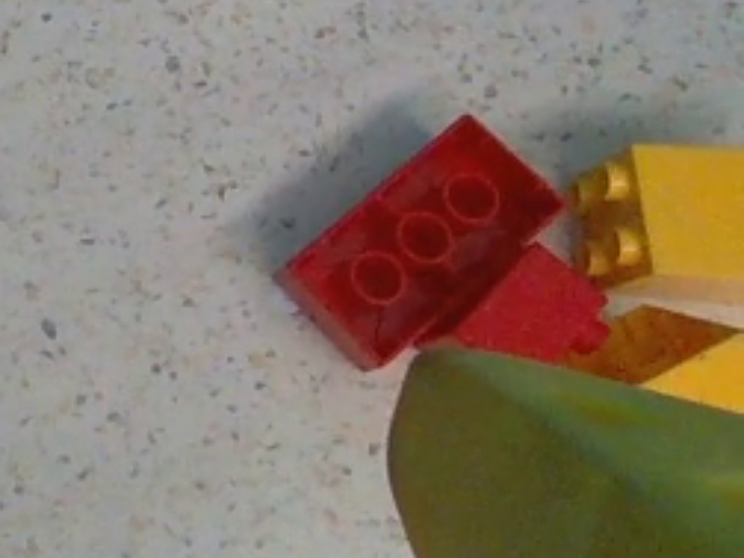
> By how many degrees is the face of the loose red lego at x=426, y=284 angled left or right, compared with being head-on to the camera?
right by 15°
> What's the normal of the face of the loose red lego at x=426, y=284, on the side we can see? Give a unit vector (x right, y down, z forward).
(0.22, -0.18, -0.96)
